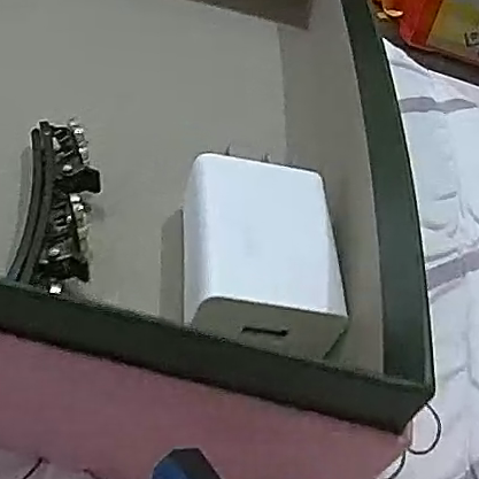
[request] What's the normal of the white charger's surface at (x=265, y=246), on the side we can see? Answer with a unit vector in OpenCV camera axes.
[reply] [0.25, -0.65, -0.72]
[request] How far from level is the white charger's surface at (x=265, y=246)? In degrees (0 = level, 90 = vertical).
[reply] 1°
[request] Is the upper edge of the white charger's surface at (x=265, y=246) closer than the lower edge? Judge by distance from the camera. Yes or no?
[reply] no
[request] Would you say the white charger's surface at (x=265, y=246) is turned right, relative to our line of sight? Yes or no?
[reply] yes
